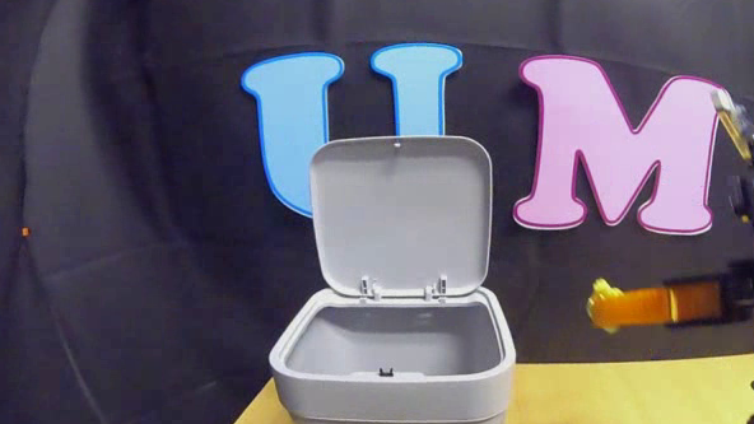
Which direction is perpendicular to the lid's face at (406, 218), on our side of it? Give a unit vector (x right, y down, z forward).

x=-0.14, y=0.27, z=-0.95

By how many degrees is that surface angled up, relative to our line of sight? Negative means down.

-17

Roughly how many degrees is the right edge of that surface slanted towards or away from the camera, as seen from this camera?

towards by 4°

